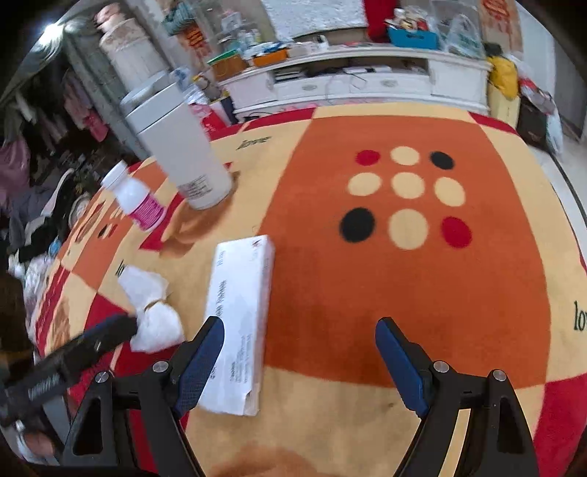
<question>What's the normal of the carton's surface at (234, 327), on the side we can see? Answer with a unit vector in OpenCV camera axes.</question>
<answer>[-0.31, -0.53, -0.79]</answer>
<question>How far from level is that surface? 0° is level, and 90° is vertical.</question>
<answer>4°</answer>
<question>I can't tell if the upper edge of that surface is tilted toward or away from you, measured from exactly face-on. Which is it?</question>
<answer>Away from me</answer>
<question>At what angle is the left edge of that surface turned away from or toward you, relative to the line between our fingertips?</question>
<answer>Away from me by 18°</answer>
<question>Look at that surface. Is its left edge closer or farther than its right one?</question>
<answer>Farther</answer>
